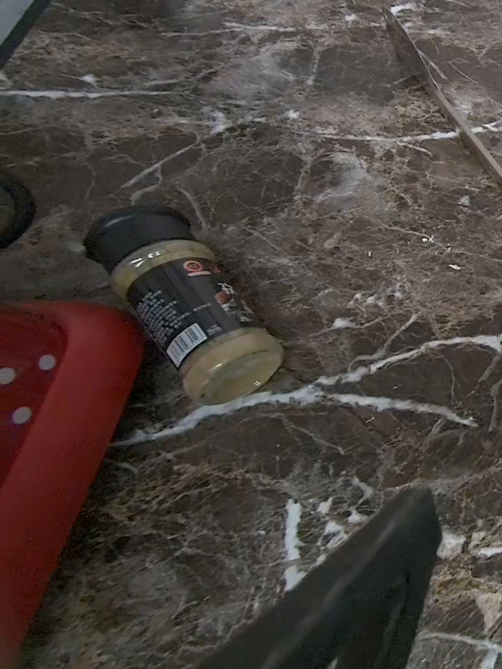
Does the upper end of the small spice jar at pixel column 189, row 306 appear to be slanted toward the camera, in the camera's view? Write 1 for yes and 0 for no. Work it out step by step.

Ends: upper column 123, row 209; lower column 248, row 394
Axis, lower to upper (right, down, forward): [-0.45, -0.75, 0.49]
Result: 0

